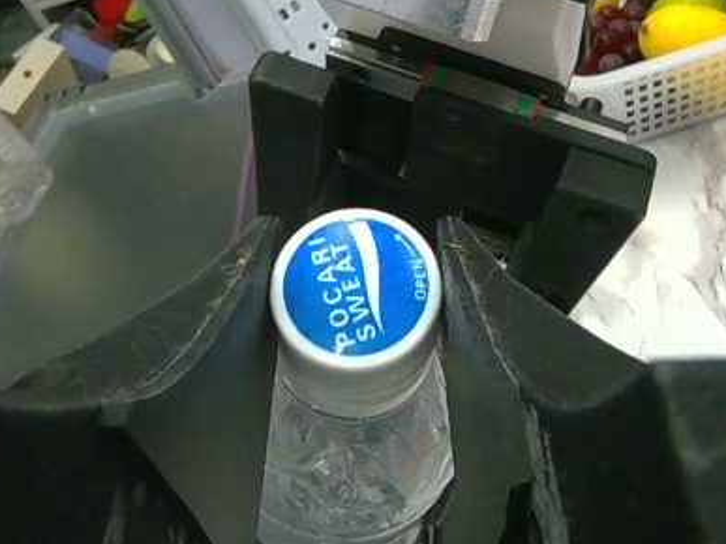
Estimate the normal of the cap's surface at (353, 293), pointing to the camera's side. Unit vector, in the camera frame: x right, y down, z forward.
x=-0.05, y=-0.42, z=-0.91

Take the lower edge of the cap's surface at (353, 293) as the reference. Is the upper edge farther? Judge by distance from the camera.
Yes

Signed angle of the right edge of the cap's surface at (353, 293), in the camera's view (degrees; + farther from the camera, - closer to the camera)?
-4

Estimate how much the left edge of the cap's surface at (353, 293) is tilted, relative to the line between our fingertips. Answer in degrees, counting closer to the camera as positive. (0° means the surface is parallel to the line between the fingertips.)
-1

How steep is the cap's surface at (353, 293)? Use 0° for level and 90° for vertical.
22°

